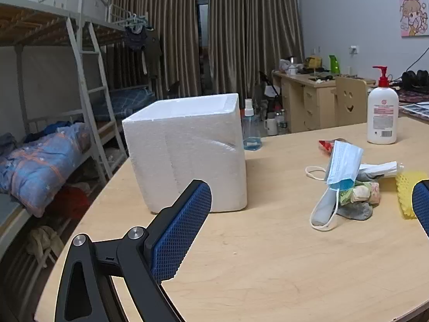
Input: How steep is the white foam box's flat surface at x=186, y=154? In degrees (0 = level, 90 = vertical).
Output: 90 deg.
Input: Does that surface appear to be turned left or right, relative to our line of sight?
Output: Left.
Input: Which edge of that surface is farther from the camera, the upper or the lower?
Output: The lower edge.
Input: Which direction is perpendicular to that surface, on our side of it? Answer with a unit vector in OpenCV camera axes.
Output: x=-0.12, y=0.42, z=-0.90
